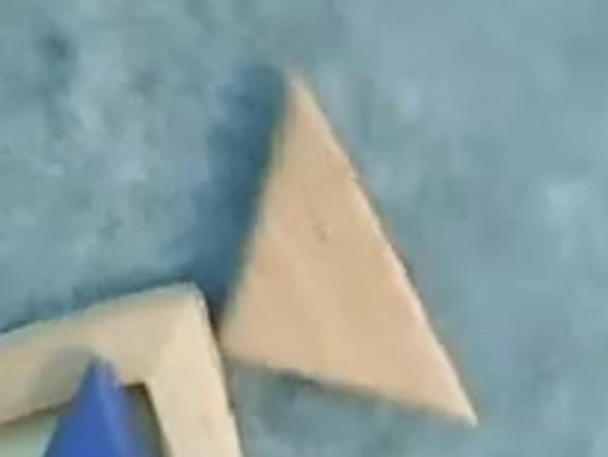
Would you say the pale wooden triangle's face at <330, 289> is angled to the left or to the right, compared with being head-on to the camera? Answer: To the right
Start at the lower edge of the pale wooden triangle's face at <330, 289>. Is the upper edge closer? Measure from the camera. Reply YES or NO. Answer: YES
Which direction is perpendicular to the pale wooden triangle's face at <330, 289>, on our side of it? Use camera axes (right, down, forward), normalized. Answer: x=0.13, y=0.14, z=-0.98
